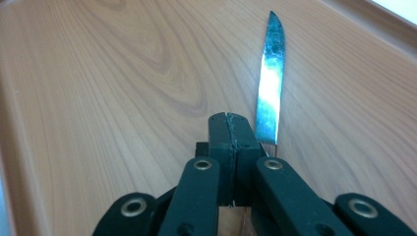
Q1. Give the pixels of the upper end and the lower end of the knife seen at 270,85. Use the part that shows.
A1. 277,11 and 264,153

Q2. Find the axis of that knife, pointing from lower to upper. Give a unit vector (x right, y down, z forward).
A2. [0.19, -0.90, 0.39]

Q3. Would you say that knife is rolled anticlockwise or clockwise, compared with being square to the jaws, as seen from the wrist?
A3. Clockwise.

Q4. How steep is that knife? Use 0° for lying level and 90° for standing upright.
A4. 0°.

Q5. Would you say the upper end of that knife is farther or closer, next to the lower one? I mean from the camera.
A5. Farther.

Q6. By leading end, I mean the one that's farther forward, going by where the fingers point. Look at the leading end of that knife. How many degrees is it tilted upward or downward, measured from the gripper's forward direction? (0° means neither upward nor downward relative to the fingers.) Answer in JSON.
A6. {"direction": "up", "degrees": 49}

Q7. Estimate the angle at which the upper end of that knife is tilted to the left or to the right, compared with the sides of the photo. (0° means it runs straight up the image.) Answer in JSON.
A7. {"direction": "right", "degrees": 5}

